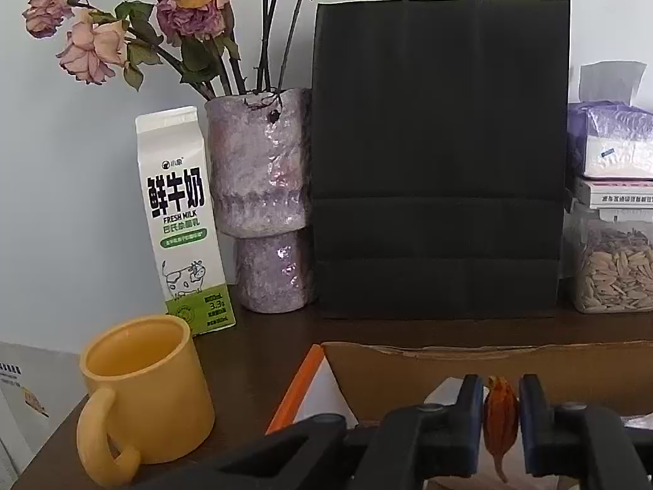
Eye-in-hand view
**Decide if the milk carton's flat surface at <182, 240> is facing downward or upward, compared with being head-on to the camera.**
down

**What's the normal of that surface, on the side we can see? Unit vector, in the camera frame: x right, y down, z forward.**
x=0.38, y=0.21, z=-0.90

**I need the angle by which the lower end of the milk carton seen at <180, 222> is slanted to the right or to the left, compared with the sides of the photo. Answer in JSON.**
{"direction": "right", "degrees": 11}

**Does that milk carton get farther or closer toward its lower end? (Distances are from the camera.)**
farther

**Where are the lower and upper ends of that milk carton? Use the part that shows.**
<207, 333> and <165, 109>

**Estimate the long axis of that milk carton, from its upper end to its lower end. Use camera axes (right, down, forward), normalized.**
x=0.14, y=0.95, z=0.27

